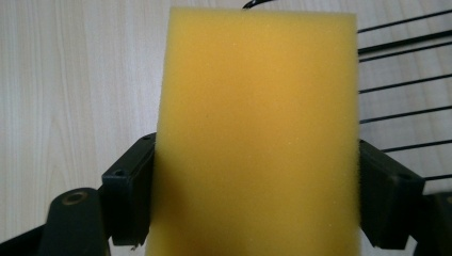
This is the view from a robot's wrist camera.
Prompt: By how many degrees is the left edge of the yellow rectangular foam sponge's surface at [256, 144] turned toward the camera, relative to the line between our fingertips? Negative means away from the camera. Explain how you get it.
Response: Normal (right, down, forward): [-0.02, -0.10, -0.99]
Line between the fingertips: [1.00, 0.01, 0.01]
Result: -2

